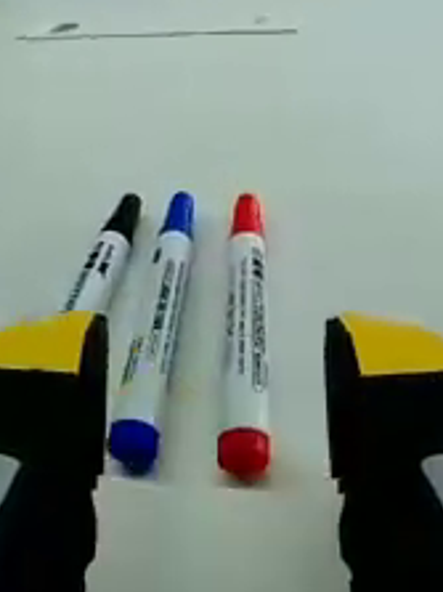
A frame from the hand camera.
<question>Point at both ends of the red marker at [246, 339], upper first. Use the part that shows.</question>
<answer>[246, 195] and [244, 481]</answer>
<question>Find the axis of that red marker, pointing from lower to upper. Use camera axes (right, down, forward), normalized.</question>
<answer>x=0.04, y=-0.67, z=0.74</answer>
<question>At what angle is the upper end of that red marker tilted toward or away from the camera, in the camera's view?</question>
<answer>47 degrees away</answer>
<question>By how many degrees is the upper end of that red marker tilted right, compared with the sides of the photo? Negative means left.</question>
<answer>0</answer>
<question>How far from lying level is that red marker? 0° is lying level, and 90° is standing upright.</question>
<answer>1 degree</answer>
